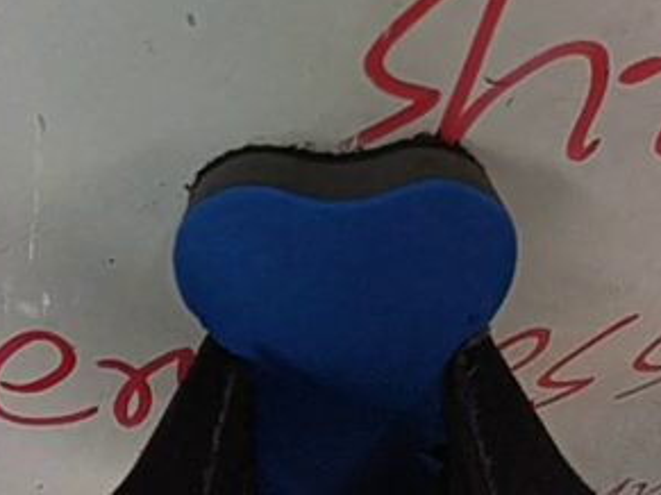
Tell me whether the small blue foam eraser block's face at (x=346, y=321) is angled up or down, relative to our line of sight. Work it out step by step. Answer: Normal (right, down, forward): (0.01, 0.36, -0.93)
Result: down
